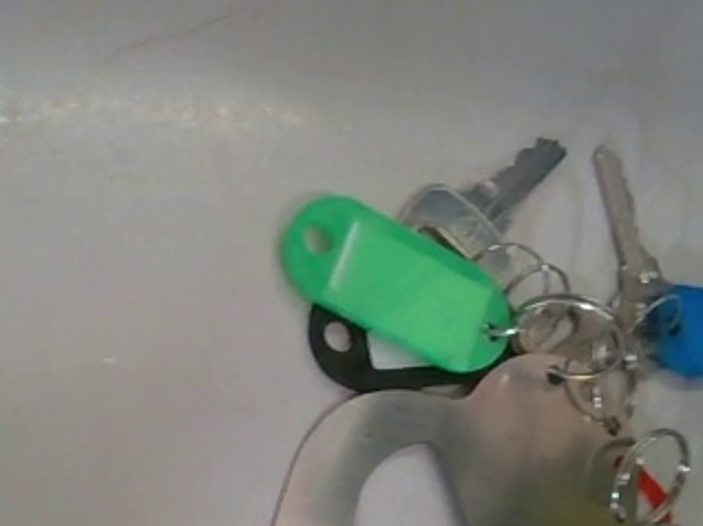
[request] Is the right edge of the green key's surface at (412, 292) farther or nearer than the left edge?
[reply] Farther.
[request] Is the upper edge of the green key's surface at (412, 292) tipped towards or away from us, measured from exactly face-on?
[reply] Away.
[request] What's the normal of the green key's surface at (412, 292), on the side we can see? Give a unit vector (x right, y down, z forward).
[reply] x=0.40, y=-0.29, z=-0.87
